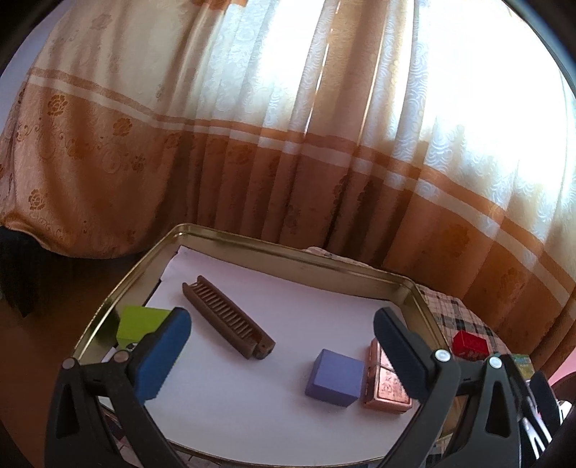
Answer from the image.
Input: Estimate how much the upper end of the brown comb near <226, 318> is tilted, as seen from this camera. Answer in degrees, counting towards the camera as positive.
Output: -27
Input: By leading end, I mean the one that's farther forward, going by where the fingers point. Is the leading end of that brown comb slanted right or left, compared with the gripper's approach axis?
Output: left
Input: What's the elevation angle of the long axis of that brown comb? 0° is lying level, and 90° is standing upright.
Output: 1°
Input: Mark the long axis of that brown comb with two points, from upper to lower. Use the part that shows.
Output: <189, 277> and <266, 356>
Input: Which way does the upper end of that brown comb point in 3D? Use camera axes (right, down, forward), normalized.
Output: (-0.75, -0.48, 0.46)
